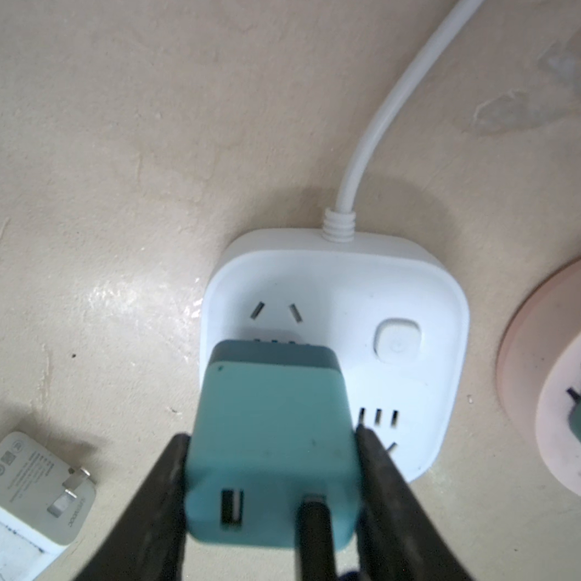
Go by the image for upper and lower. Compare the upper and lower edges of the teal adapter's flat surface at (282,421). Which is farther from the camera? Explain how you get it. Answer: Normal (right, down, forward): x=0.06, y=-0.90, z=-0.44
Result: upper
